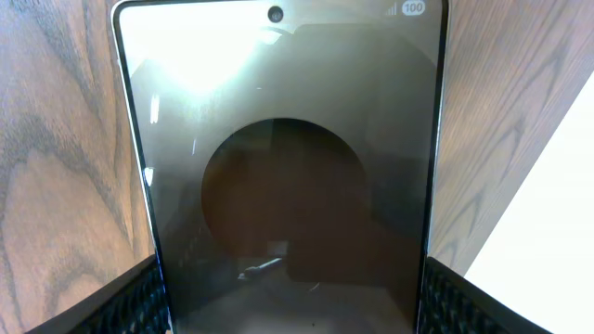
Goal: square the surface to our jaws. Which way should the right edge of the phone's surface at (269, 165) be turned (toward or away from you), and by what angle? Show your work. Normal (right, down, forward): [-0.03, 0.29, -0.95]
Line between the fingertips: [1.00, 0.01, -0.01]
Result: Turn it away from me by 1°
